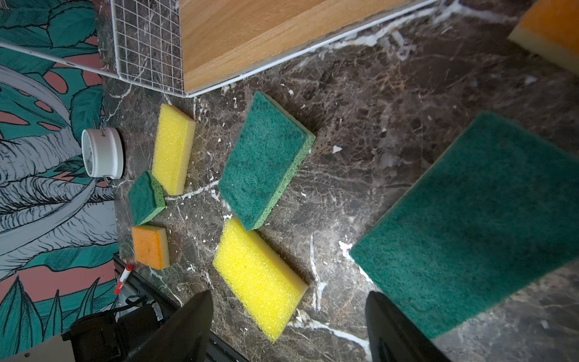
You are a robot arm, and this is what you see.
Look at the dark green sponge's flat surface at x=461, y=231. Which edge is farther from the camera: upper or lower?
the lower edge
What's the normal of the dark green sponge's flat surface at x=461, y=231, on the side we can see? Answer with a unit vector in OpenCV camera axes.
[-0.57, 0.07, -0.82]
